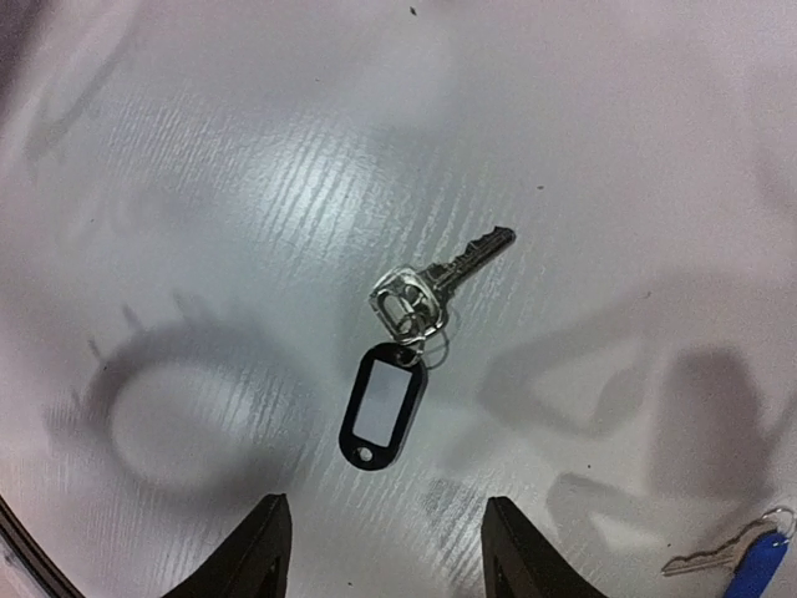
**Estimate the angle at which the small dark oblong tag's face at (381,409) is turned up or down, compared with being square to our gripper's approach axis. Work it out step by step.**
Normal (right, down, forward): [-0.25, 0.01, -0.97]
Fingers: [-0.02, -0.43, 0.90]
Result: Up by 25 deg.

